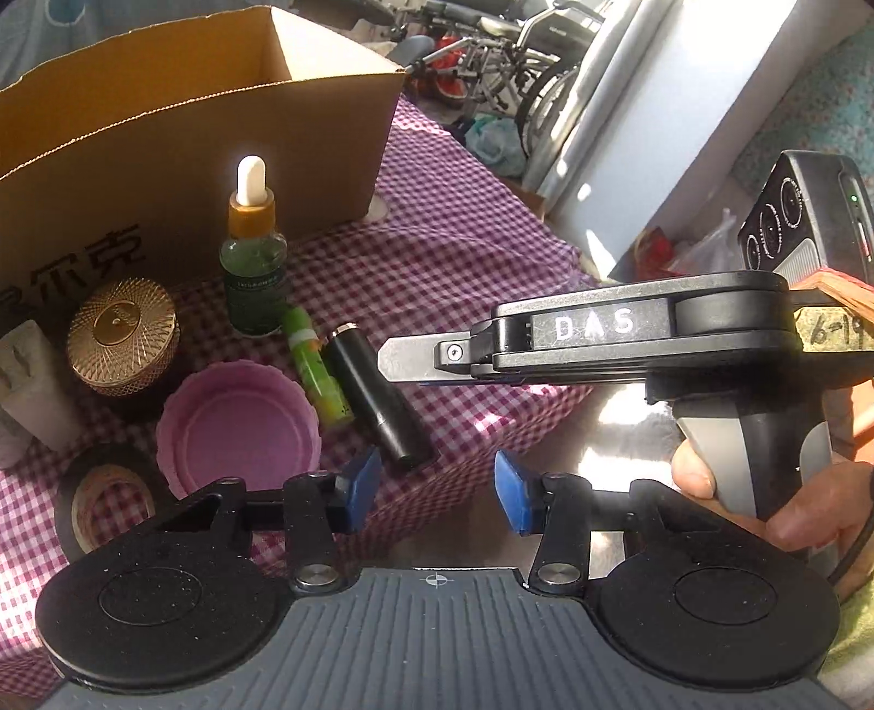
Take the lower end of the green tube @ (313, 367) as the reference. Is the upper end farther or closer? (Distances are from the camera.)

Farther

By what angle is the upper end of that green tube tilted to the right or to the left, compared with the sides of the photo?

To the left by 23°

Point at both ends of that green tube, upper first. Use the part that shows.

(288, 305) and (339, 427)

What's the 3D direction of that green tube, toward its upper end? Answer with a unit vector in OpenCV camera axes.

x=-0.47, y=-0.80, z=0.37

